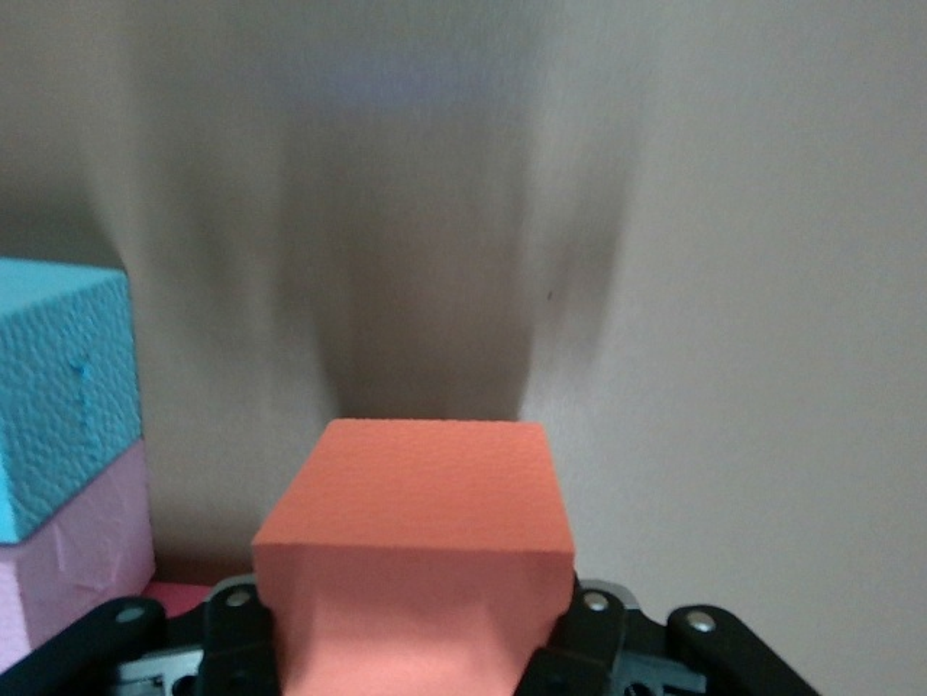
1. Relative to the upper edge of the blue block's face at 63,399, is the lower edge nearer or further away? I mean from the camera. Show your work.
Normal (right, down, forward): [0.99, 0.11, 0.03]
Result: further away
